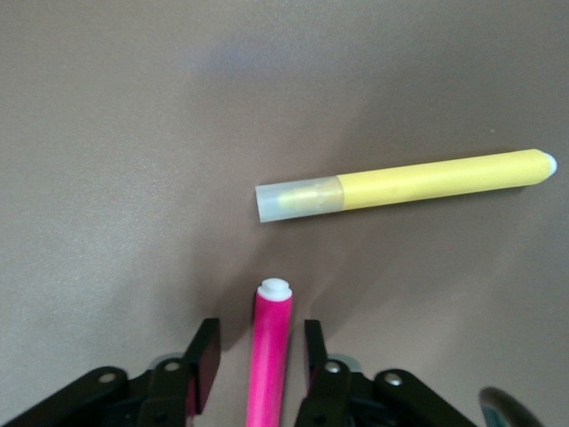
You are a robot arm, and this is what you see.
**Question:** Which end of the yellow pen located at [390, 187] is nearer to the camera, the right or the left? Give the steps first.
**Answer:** Ends: left [257, 205]; right [556, 164]
Axis, right to left (right, down, forward): (-0.99, 0.14, -0.09)
Result: Left

